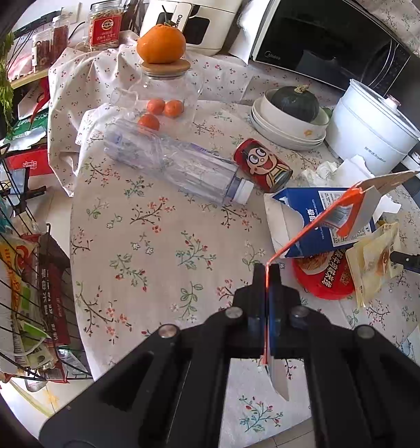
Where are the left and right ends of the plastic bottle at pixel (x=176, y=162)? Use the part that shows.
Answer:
(x=104, y=132) and (x=249, y=194)
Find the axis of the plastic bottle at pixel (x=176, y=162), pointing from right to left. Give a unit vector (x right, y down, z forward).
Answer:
[-0.89, -0.41, 0.18]
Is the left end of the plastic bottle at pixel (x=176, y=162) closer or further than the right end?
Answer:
further
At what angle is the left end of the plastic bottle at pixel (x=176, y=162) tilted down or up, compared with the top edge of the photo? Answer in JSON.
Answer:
{"direction": "up", "degrees": 23}
